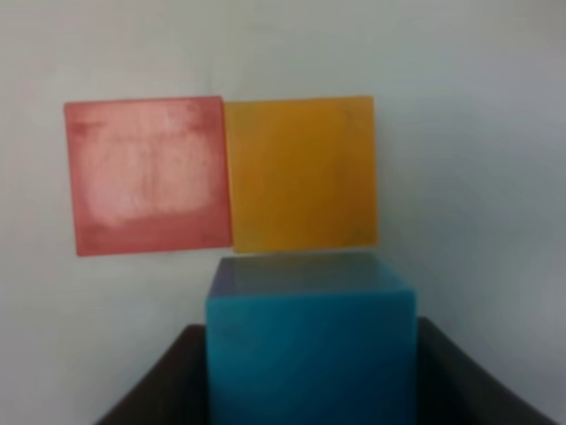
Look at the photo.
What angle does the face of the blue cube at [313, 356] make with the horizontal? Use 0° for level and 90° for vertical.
3 degrees.
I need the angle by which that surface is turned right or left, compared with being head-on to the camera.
7 degrees right.
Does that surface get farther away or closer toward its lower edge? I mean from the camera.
Farther away.
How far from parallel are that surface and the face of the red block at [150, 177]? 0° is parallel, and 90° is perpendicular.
3 degrees.
